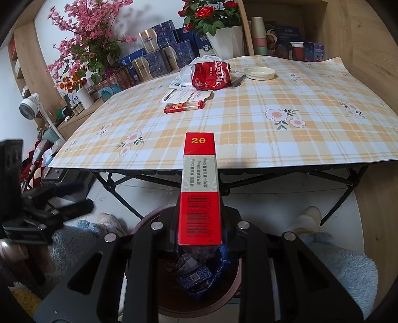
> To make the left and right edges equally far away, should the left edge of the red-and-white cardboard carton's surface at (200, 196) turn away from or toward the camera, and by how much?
turn it 1 degree away from the camera
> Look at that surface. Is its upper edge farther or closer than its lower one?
farther
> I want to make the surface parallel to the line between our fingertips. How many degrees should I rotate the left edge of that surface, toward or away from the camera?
0 degrees
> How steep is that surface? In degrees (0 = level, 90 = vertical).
15 degrees
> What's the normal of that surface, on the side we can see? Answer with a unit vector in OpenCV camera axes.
[0.01, -0.65, -0.76]
